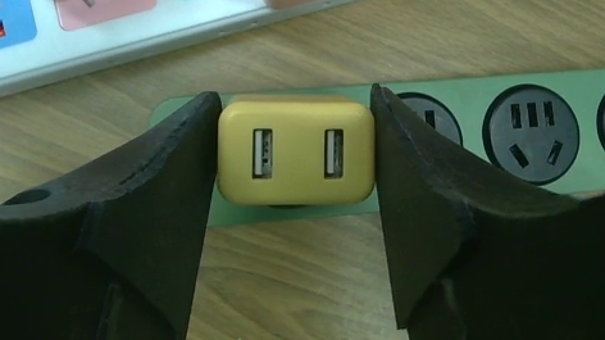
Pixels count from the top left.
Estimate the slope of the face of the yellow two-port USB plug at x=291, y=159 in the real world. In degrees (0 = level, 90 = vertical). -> 5 degrees.
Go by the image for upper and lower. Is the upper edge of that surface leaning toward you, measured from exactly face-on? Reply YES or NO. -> YES
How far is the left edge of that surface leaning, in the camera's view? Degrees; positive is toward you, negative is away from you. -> 1
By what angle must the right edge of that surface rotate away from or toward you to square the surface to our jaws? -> Turn it 4 degrees toward me.
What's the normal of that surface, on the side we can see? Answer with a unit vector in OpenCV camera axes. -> [0.04, 0.20, -0.98]
